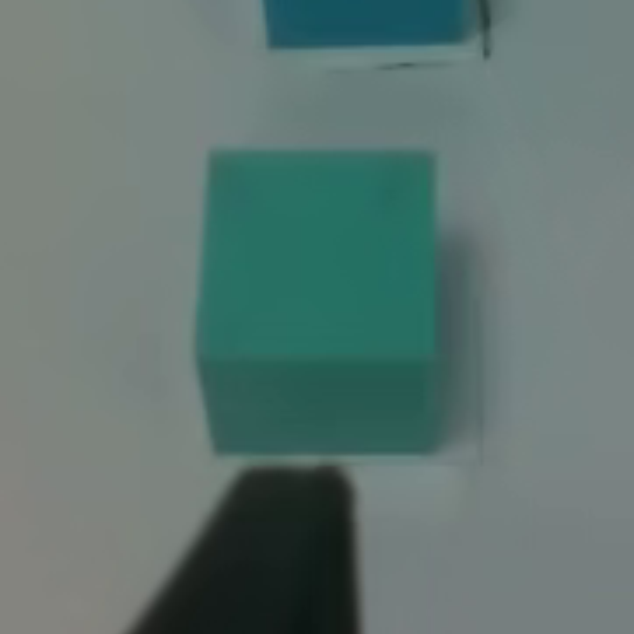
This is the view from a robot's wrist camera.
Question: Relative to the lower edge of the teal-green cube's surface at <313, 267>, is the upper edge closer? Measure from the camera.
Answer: No.

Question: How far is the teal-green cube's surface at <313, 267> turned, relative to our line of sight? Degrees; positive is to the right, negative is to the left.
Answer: -1

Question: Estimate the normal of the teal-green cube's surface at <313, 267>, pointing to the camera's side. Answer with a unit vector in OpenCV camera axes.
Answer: [-0.02, -0.45, -0.89]

